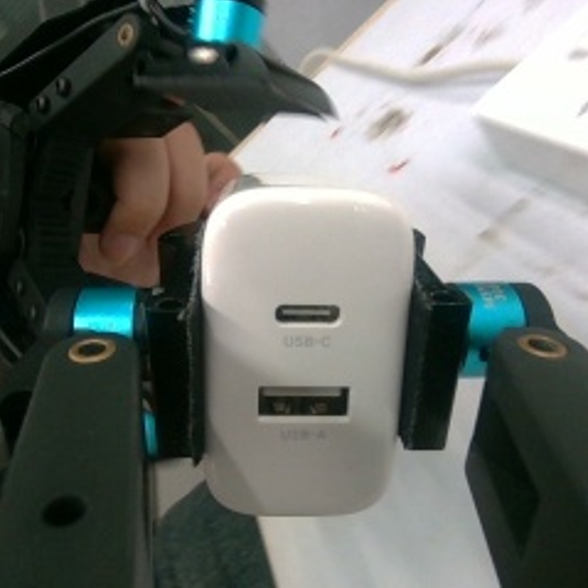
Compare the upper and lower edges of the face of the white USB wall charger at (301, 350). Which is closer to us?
Upper.
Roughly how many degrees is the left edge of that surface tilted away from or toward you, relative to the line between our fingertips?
Away by 3 degrees.
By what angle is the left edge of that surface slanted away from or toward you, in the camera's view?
Toward by 4 degrees.
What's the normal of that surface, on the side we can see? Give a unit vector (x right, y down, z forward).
[0.05, 0.19, -0.98]
